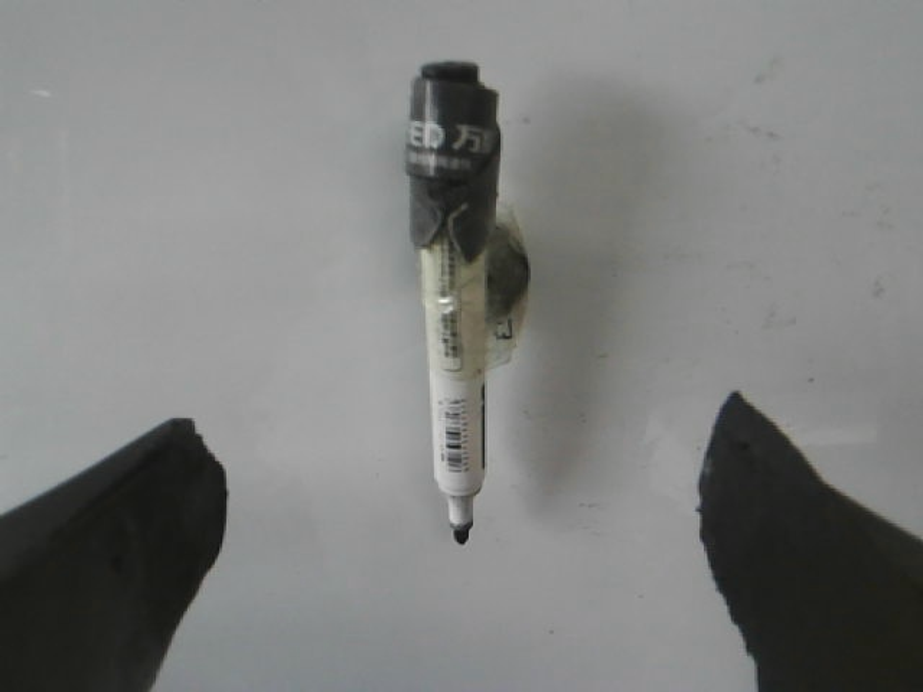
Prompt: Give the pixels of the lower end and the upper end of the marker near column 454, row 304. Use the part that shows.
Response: column 461, row 542 and column 447, row 62

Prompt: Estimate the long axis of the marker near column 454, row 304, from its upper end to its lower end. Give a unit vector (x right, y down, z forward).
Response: [0.02, 0.84, 0.55]

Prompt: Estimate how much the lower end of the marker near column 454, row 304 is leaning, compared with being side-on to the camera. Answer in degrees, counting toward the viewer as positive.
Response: -33

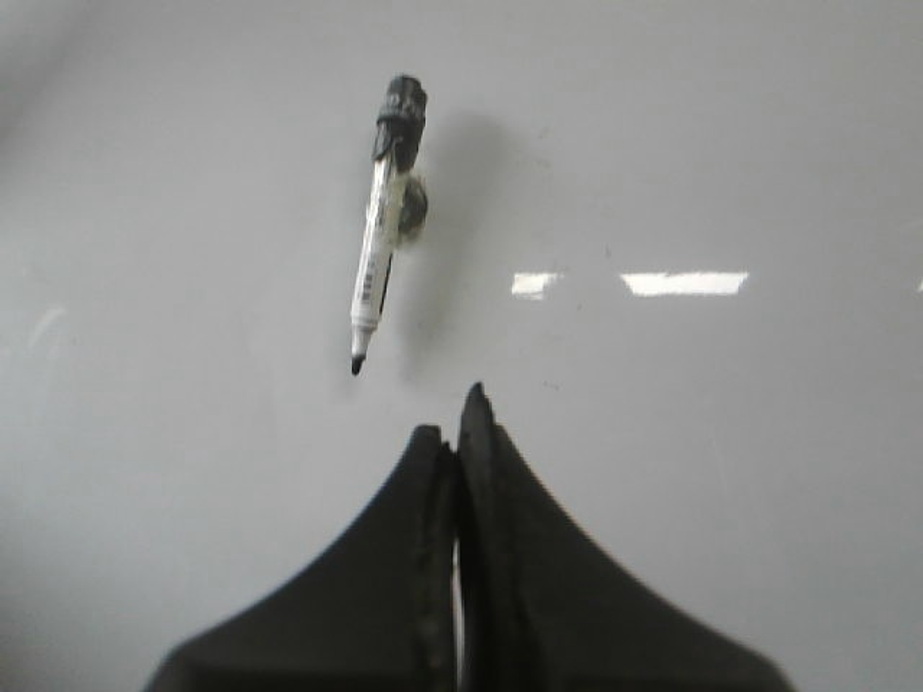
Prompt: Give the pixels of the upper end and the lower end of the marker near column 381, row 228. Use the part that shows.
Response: column 409, row 76 and column 353, row 374

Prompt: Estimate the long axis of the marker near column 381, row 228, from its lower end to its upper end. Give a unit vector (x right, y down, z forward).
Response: [0.19, -0.97, -0.12]

